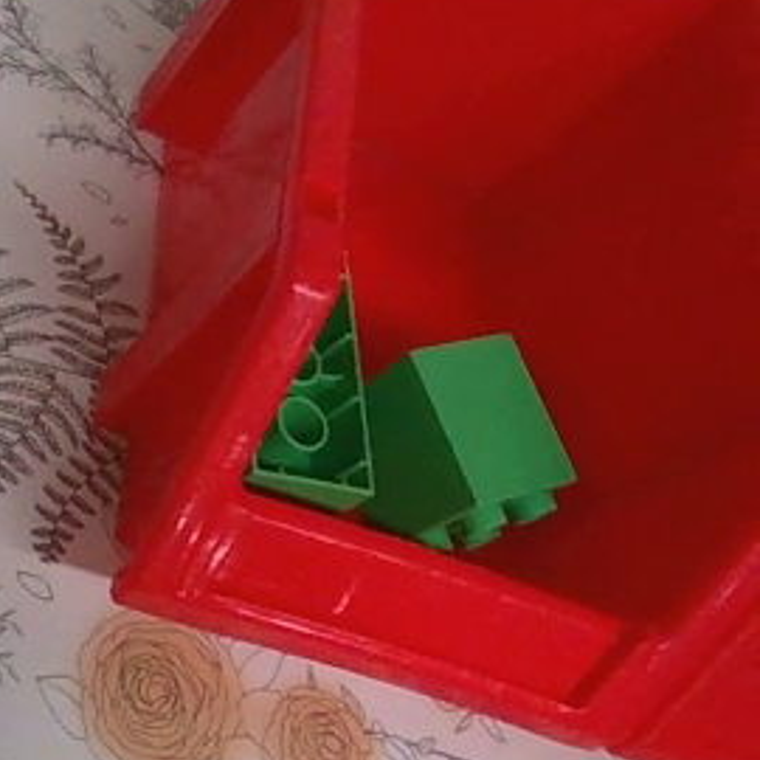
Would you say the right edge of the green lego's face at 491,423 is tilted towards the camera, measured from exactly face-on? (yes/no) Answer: no
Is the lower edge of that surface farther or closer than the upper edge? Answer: closer
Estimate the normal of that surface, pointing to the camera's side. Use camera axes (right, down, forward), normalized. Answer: x=0.55, y=-0.47, z=-0.69
